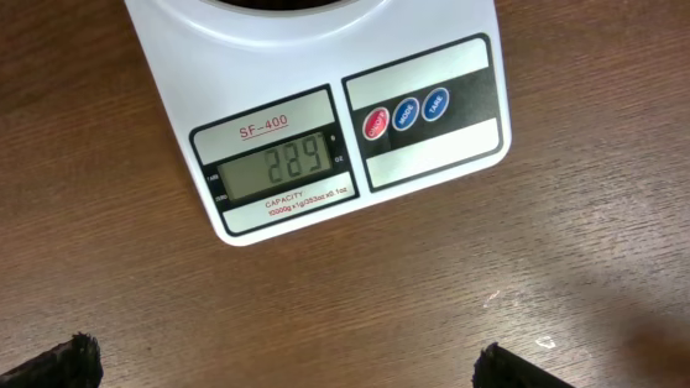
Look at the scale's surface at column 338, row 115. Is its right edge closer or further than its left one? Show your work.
Normal (right, down, forward): [0.18, 0.25, -0.95]
Result: Further
